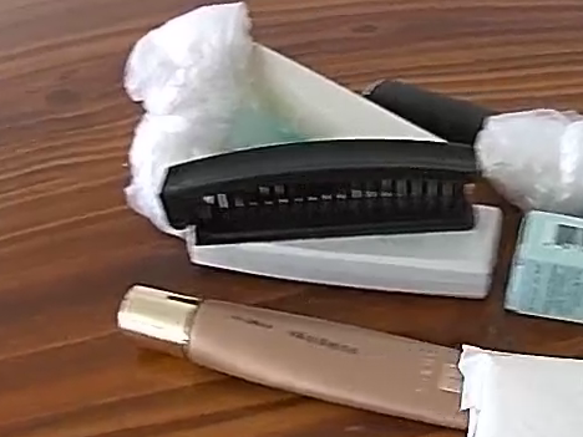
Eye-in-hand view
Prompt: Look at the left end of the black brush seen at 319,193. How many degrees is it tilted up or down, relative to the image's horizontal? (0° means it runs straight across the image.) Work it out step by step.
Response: Ends: left 160,208; right 480,183
Result: down by 4°

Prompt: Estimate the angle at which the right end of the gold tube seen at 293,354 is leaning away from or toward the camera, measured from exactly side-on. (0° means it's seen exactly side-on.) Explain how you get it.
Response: Ends: right 471,398; left 118,307
Axis, left to right (right, down, forward): x=0.93, y=0.22, z=-0.30
Result: toward by 16°

